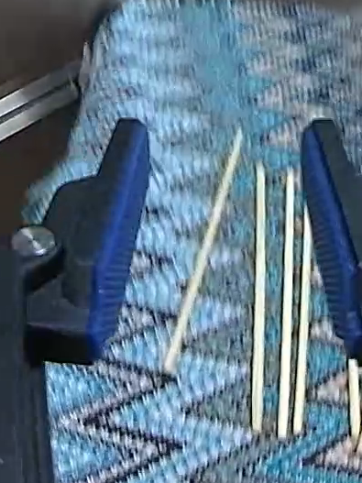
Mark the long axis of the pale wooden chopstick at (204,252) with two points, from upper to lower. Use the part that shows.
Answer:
(241,128) and (165,373)
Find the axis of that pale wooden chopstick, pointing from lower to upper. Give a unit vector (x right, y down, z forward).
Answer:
x=0.28, y=-0.83, z=0.48
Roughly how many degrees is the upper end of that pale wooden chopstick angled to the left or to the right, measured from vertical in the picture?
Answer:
17 degrees to the right
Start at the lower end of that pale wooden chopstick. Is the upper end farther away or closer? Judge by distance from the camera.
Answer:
farther away
